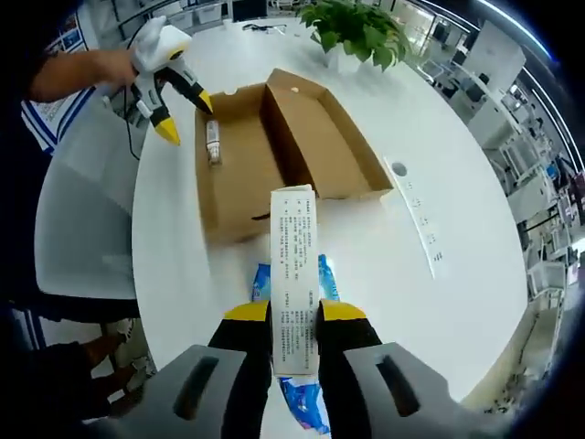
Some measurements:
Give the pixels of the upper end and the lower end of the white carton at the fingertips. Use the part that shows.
(293, 185) and (295, 376)
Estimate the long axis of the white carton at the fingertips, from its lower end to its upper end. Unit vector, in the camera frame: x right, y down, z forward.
(-0.01, -0.95, 0.31)
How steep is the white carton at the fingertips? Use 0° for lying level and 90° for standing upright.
2°
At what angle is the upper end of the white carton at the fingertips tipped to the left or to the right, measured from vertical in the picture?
1° to the left
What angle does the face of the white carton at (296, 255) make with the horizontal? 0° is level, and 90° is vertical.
8°
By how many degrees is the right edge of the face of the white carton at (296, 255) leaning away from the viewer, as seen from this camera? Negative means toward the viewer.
-3
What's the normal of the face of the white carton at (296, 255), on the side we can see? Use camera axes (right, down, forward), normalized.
(-0.07, -0.28, -0.96)
